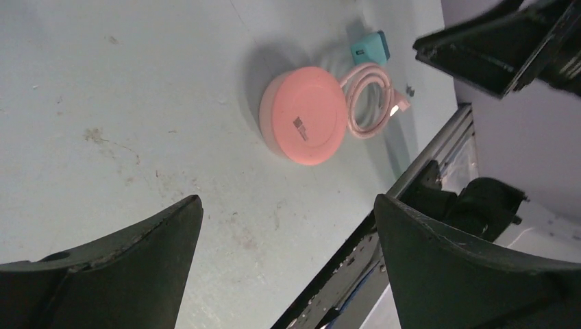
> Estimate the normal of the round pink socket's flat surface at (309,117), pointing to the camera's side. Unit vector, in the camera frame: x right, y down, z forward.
x=0.60, y=0.14, z=-0.79
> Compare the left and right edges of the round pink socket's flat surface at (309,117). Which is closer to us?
left
